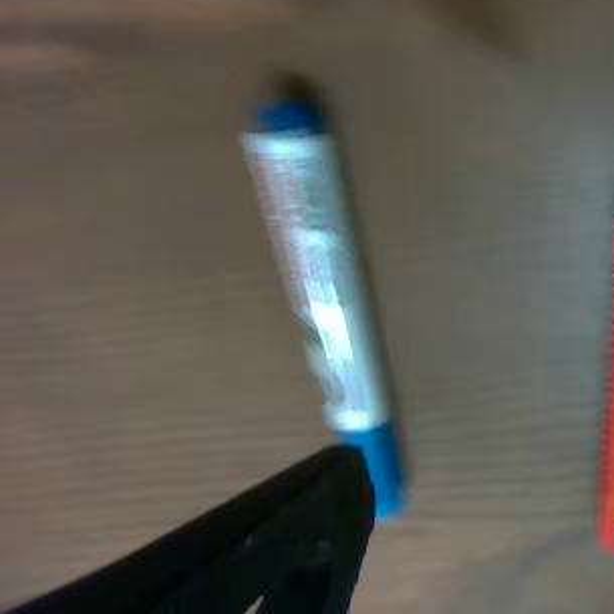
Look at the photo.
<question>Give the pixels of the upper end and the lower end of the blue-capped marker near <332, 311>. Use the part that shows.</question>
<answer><272, 102> and <393, 515></answer>
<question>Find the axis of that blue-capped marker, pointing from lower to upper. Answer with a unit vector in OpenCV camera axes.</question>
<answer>x=-0.26, y=-0.88, z=-0.41</answer>
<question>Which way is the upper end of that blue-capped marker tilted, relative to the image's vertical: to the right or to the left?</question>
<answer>To the left.</answer>
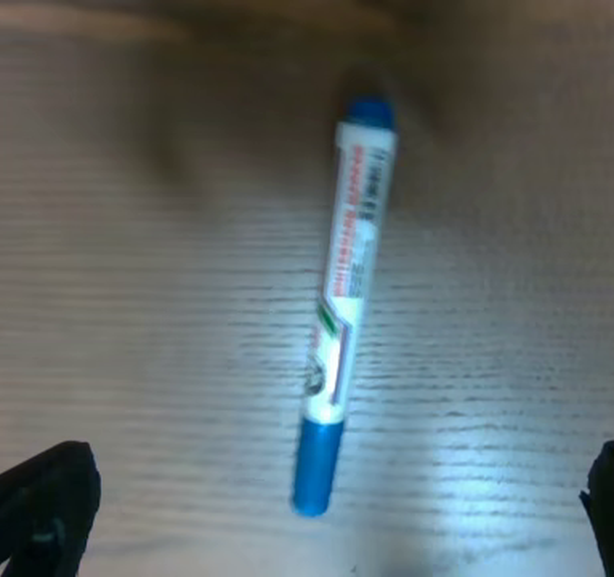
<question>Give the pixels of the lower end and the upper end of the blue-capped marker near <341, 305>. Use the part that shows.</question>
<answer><307, 515> and <375, 98></answer>
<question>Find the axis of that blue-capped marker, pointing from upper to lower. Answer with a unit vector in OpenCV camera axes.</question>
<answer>x=-0.13, y=0.94, z=0.31</answer>
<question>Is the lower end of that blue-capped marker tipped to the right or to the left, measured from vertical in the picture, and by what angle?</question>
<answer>9 degrees to the left.</answer>
